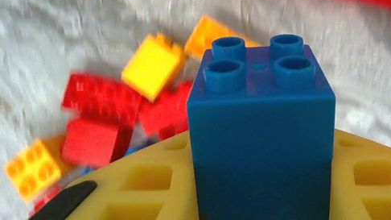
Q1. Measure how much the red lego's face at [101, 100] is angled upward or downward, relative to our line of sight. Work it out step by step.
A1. Normal (right, down, forward): x=-0.27, y=0.05, z=-0.96
Result: 0 degrees

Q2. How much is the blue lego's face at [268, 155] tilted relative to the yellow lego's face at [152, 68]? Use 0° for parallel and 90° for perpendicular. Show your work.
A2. Normal (right, down, forward): x=-0.15, y=0.49, z=-0.86
Other normal: x=-0.21, y=0.11, z=-0.97
Result: 23 degrees

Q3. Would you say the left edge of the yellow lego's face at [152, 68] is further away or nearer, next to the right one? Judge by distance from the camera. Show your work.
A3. Normal (right, down, forward): x=-0.21, y=0.11, z=-0.97
Result: further away

